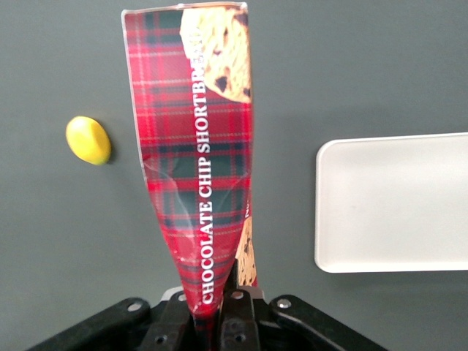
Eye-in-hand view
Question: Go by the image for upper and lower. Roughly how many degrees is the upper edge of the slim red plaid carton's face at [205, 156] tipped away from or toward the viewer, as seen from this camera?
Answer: Toward by 1°.

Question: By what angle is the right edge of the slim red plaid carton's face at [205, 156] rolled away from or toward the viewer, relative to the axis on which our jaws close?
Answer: Away by 4°.

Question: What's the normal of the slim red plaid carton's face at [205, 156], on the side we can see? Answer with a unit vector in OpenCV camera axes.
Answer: x=0.07, y=0.08, z=-0.99

